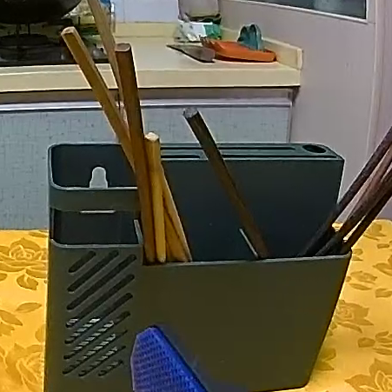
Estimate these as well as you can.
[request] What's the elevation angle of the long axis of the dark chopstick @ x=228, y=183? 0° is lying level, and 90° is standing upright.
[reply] 52 deg
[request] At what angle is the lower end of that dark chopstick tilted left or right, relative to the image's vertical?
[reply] 26 deg right
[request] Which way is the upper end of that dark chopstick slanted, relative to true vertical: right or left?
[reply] left
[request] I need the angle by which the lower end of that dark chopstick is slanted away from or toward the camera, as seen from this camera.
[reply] 46 deg away from the camera
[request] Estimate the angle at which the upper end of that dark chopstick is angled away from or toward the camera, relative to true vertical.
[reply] 31 deg toward the camera
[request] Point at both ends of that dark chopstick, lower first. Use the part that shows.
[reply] x=263, y=259 and x=188, y=108
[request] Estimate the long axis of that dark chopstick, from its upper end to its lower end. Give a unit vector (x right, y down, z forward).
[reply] [0.37, 0.61, 0.70]
